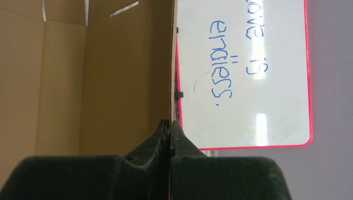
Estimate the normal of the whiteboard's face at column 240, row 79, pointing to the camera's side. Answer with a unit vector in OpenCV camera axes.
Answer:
[-0.11, 0.02, -0.99]
